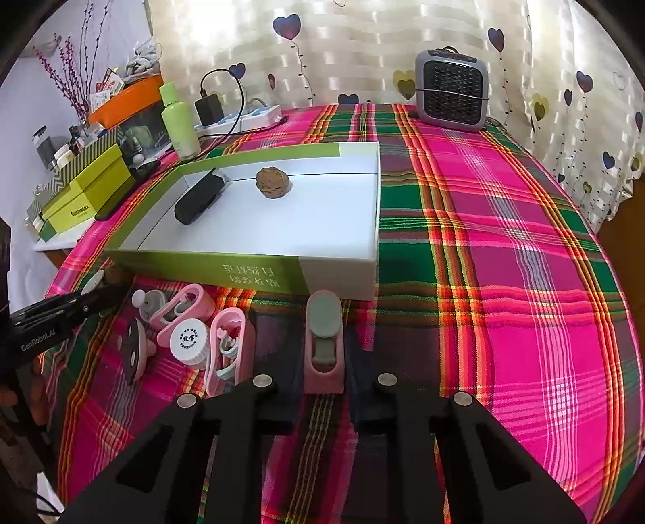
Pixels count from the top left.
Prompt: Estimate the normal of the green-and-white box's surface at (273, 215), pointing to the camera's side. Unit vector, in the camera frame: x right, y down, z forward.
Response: x=-0.13, y=-0.64, z=-0.75

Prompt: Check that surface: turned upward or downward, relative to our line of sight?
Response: upward

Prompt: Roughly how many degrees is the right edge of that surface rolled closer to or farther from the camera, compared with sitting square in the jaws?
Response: closer to the camera by 8 degrees

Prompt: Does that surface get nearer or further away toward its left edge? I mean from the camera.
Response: further away

